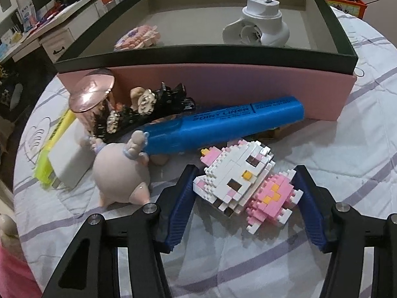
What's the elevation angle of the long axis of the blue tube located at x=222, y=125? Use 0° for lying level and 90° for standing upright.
1 degree
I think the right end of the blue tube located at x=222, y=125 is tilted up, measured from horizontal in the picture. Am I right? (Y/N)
Y
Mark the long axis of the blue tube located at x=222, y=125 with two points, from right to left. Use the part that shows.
x=303, y=106 and x=142, y=143
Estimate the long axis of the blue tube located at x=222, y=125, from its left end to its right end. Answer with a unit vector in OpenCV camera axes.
(0.97, -0.23, -0.11)
